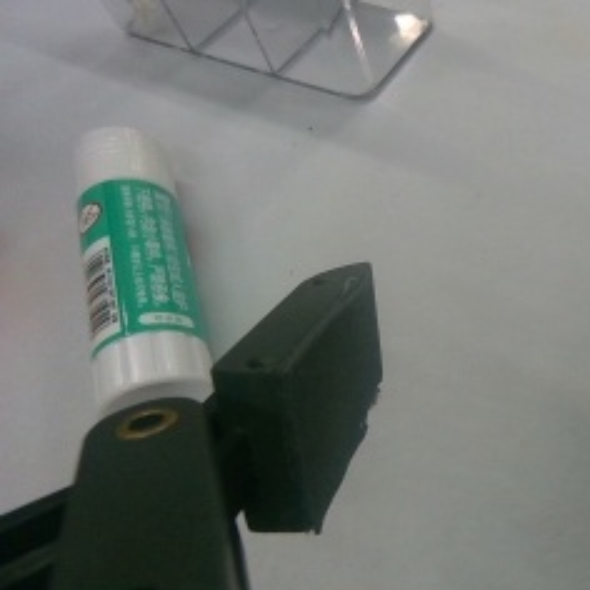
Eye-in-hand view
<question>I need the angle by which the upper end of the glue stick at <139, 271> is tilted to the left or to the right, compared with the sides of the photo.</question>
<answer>left by 10 degrees</answer>
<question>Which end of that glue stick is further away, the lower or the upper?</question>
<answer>upper</answer>
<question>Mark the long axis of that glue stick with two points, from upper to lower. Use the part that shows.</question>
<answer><115, 127> and <162, 407></answer>
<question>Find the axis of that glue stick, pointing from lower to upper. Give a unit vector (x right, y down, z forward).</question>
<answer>x=-0.23, y=-0.76, z=0.60</answer>
